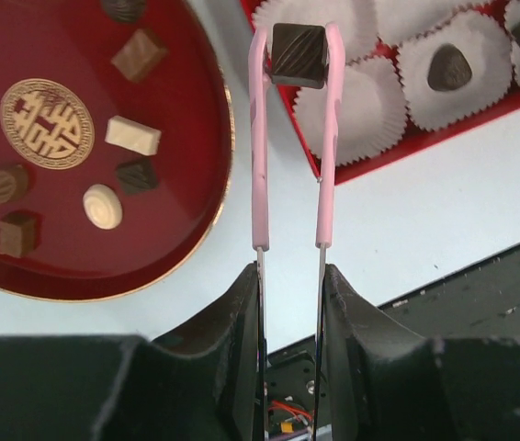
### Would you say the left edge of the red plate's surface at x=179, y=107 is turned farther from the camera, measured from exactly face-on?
Yes.

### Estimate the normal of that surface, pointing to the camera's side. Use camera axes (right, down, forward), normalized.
x=-0.08, y=0.37, z=-0.92

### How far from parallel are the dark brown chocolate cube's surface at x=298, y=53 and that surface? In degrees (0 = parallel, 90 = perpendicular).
8 degrees.

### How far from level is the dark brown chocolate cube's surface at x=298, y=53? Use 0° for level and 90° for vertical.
9 degrees.

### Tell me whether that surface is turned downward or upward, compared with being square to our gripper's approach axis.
Upward.

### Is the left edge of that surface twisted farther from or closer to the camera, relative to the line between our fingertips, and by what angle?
8 degrees farther from the camera.

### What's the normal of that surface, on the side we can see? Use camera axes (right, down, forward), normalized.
x=-0.23, y=0.35, z=-0.91

